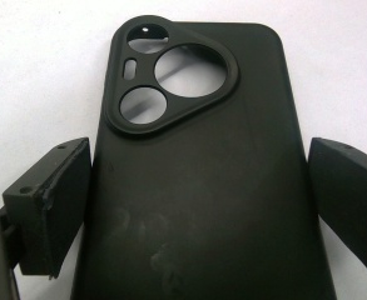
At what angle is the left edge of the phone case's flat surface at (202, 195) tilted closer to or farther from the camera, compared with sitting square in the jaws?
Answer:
Farther by 1 deg.
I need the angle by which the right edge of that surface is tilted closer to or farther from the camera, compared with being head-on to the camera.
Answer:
Farther by 5 deg.
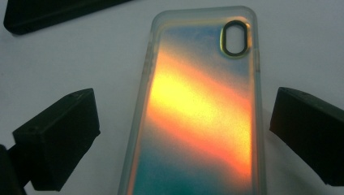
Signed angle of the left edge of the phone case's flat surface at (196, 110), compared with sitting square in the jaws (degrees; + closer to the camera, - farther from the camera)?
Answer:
-10
